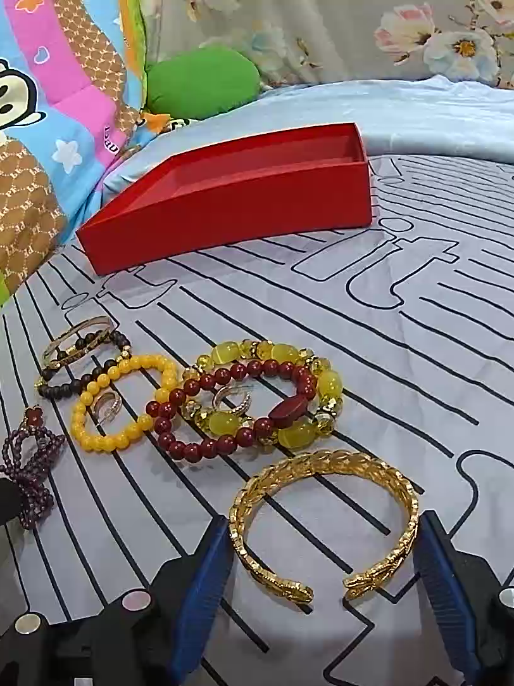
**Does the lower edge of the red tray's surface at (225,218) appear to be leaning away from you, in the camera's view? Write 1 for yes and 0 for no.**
1

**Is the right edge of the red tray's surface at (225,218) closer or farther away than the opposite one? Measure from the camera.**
Closer

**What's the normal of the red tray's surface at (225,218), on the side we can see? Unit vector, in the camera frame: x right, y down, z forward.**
[-0.13, 0.68, -0.72]

